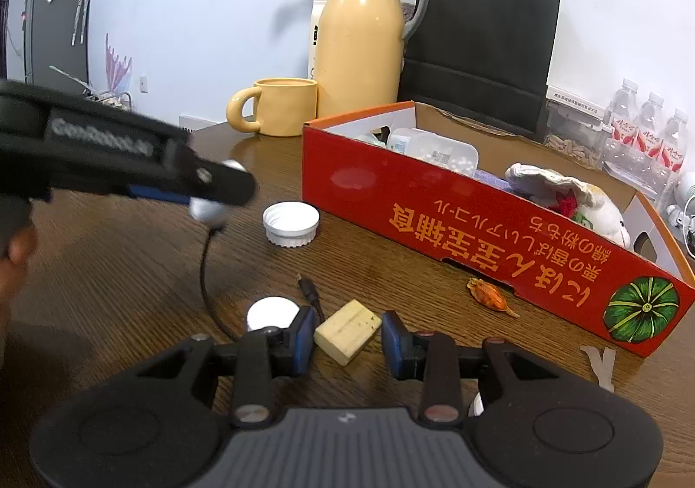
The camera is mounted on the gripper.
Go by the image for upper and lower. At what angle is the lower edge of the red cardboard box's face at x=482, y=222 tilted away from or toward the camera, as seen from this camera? Away from the camera by 26 deg.
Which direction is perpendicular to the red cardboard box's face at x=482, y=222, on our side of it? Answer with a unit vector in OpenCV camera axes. [-0.55, 0.47, -0.68]
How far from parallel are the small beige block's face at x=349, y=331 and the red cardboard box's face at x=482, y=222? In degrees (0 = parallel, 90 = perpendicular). 67 deg.
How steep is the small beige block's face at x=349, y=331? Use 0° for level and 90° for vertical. 36 deg.
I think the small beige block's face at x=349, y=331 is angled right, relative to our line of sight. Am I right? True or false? True.
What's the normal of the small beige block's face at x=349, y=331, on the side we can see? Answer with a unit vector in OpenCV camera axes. [0.17, -0.32, -0.93]
